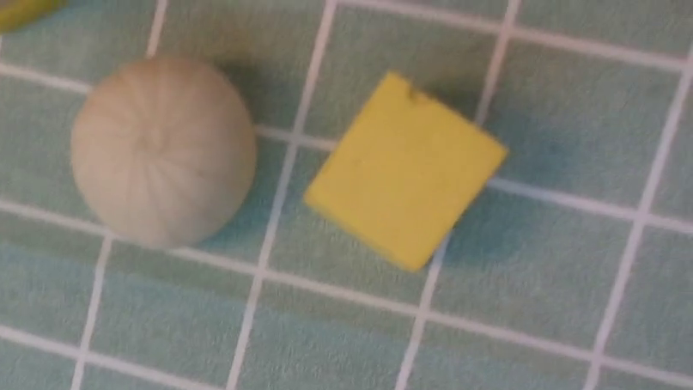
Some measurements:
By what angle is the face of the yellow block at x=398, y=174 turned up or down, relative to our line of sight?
4 deg up
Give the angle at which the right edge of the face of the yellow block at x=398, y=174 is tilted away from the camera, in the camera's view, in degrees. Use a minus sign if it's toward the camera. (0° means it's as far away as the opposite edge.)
5
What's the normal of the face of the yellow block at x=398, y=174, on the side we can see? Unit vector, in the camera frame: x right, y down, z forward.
x=0.03, y=-0.05, z=-1.00
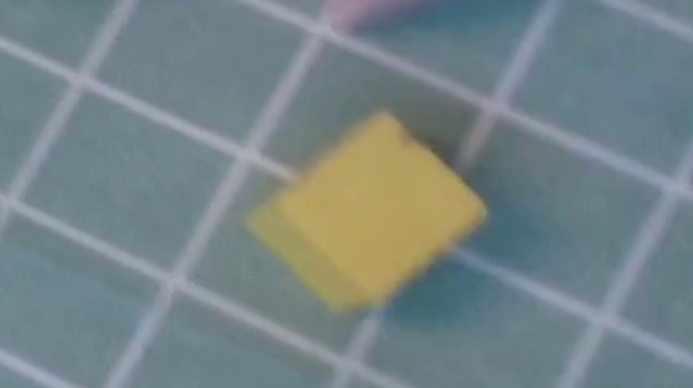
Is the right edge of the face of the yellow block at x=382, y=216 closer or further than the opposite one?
further
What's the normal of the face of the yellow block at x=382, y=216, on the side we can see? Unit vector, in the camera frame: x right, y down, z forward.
x=0.24, y=-0.18, z=-0.96
